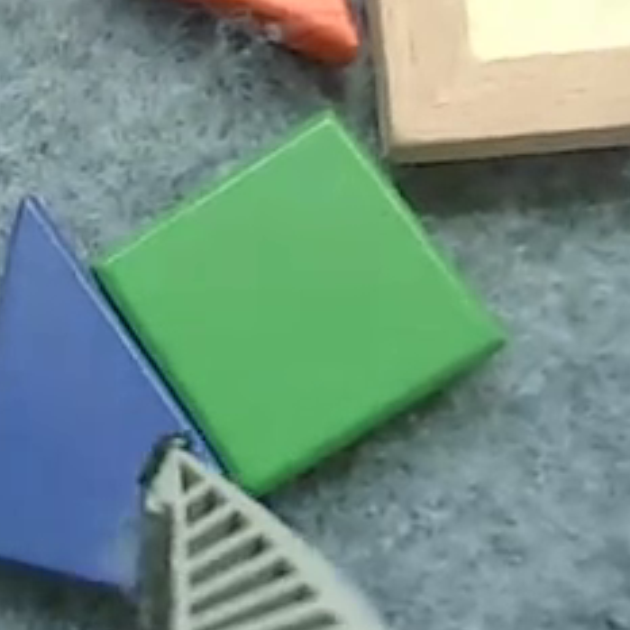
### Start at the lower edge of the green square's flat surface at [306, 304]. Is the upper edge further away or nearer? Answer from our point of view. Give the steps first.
Normal (right, down, forward): [0.10, -0.19, -0.98]
Result: further away

